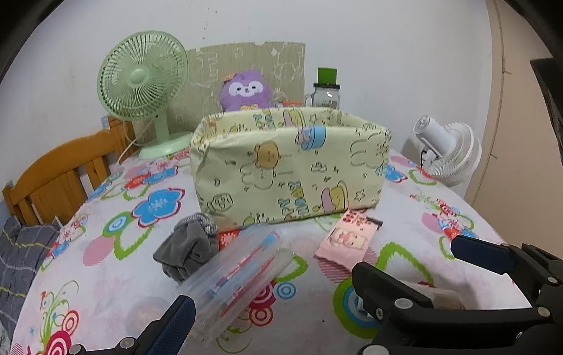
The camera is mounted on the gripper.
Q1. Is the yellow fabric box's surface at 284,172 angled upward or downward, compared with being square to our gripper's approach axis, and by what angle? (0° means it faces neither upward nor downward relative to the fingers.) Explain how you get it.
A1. Normal (right, down, forward): x=0.25, y=0.44, z=-0.86
Fingers: x=0.00, y=0.00, z=1.00
Result: 27° downward

